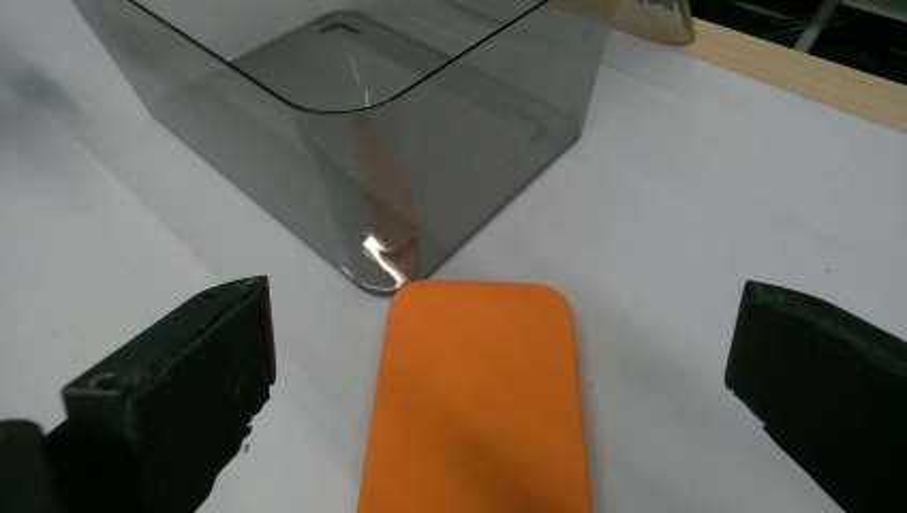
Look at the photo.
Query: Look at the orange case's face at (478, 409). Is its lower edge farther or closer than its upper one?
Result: closer
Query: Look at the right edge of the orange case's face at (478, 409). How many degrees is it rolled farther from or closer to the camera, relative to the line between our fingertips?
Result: 1 degree closer to the camera
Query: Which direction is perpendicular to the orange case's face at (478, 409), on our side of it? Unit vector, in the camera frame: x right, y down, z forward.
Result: (-0.01, -0.59, -0.81)
